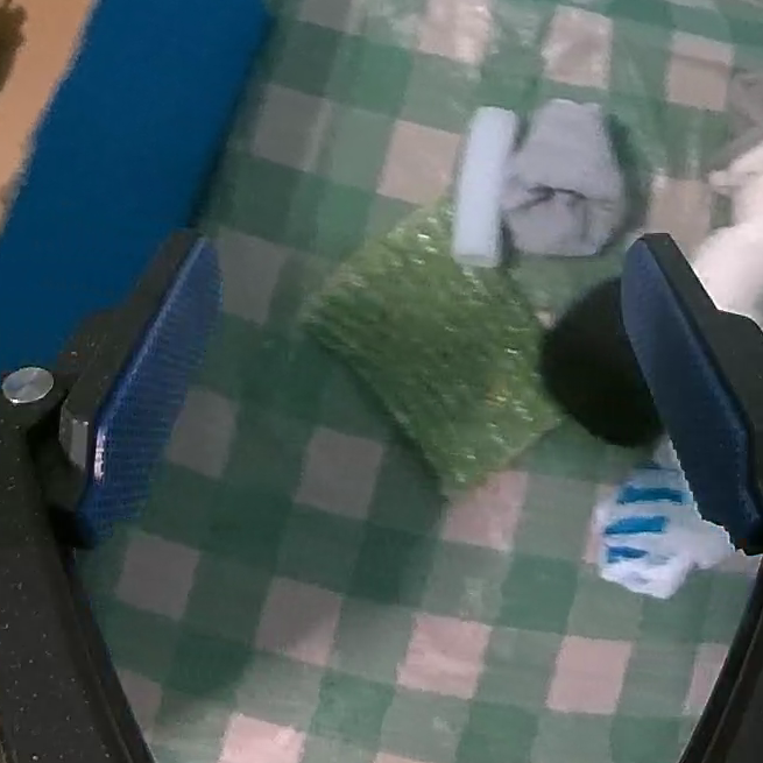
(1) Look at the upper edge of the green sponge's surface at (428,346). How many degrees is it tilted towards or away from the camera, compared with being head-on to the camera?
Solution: 4 deg away.
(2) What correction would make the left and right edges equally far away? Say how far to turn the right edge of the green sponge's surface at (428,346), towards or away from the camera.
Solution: 0 deg.
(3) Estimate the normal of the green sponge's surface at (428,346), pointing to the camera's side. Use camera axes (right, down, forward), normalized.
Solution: (-0.06, -0.01, -1.00)
